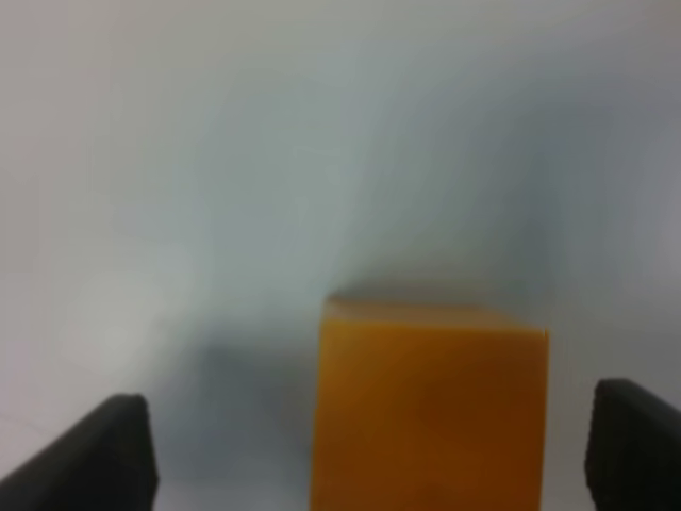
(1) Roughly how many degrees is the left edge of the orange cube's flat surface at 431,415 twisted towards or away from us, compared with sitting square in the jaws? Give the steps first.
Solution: Normal (right, down, forward): [0.02, -0.01, -1.00]
Line between the fingertips: [1.00, -0.01, 0.00]
Result: towards us by 1 deg
